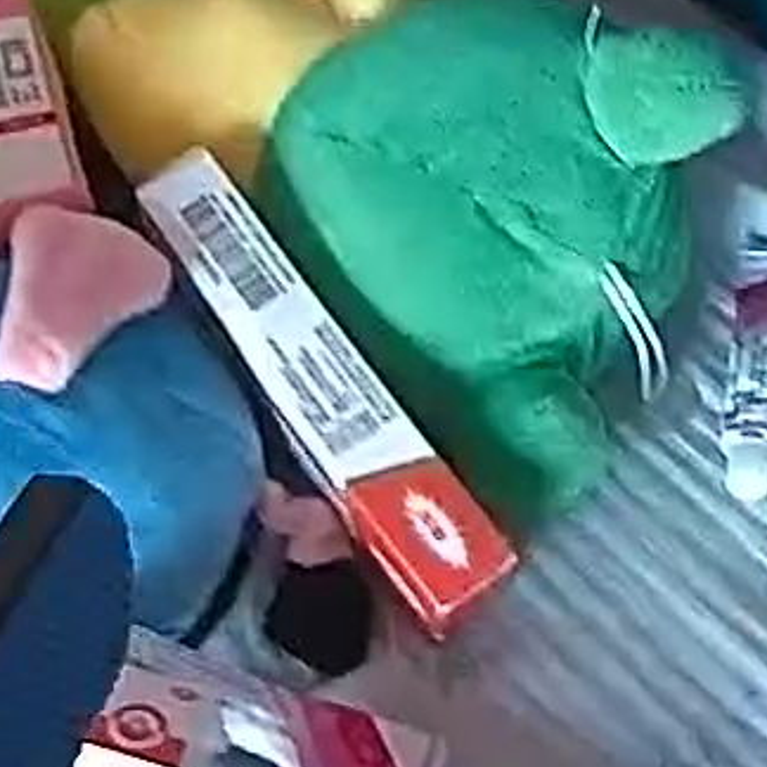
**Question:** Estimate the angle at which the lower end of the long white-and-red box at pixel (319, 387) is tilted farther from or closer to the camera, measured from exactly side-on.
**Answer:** Closer to the camera by 18°.

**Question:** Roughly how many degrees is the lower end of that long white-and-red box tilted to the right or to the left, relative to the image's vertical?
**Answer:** To the right by 35°.

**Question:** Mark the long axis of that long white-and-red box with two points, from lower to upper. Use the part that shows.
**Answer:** (475, 605) and (170, 164)

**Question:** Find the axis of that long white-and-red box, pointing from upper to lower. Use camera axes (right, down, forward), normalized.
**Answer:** (0.56, 0.78, -0.27)

